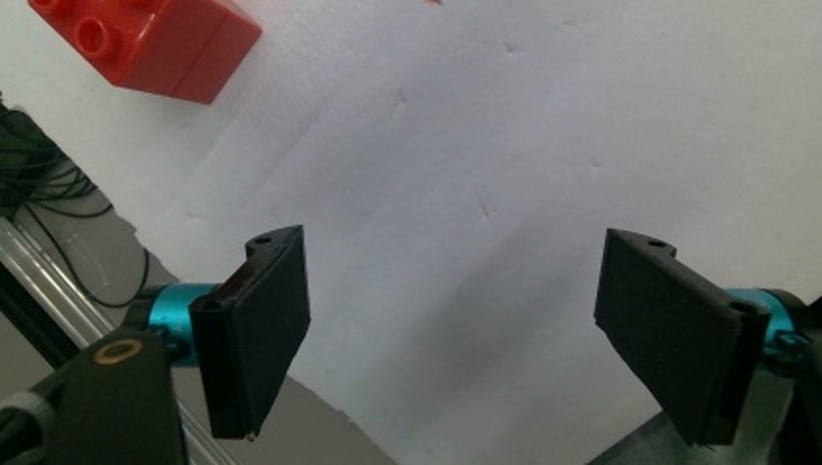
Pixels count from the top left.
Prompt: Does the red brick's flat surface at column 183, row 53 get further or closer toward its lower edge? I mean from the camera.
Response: further

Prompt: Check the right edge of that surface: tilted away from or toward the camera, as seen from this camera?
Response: away

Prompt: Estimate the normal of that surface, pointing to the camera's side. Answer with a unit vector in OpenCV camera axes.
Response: [0.72, 0.69, -0.02]

